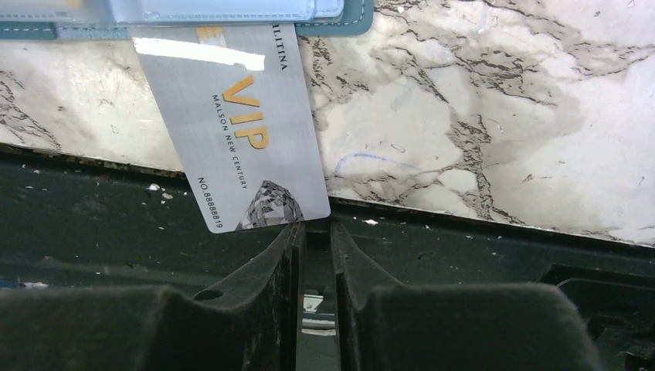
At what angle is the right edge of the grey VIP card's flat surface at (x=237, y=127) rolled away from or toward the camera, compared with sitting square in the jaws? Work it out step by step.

Normal (right, down, forward): x=0.03, y=0.44, z=-0.90
Line between the fingertips: x=1.00, y=-0.01, z=-0.01
Result: Away by 2 deg.

